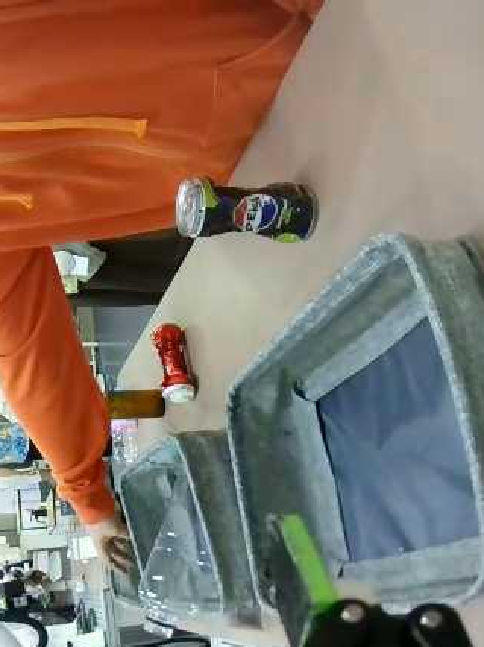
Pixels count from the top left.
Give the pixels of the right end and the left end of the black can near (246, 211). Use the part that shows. (317, 218) and (175, 207)
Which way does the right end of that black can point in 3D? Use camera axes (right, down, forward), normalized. x=0.89, y=-0.01, z=0.45
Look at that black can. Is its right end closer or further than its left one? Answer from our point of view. Further.
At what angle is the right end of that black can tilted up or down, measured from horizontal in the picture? Down by 4°.
